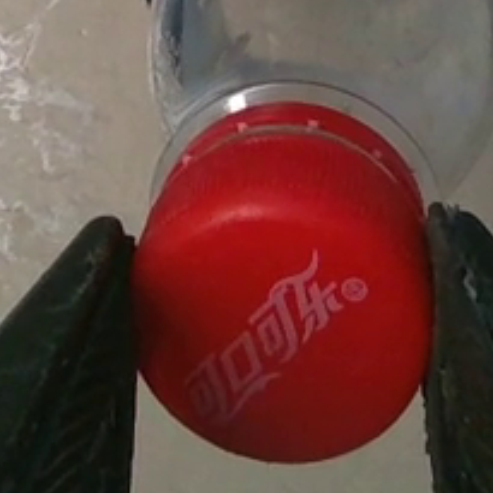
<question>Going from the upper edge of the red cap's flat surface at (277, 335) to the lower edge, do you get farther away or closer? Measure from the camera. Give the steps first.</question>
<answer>Normal (right, down, forward): x=-0.09, y=0.56, z=-0.82
Result: farther away</answer>
